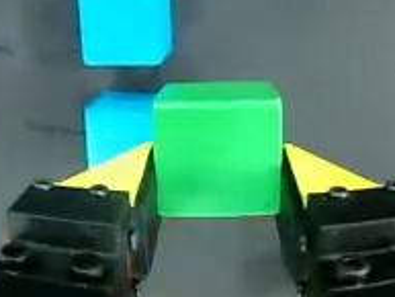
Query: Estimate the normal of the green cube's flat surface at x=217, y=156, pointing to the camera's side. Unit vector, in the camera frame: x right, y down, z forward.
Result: (-0.04, 0.34, -0.94)
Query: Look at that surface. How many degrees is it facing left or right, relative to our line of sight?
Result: 0 deg
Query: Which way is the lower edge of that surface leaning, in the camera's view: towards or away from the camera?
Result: away
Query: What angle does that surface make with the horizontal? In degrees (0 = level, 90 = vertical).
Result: 3 deg
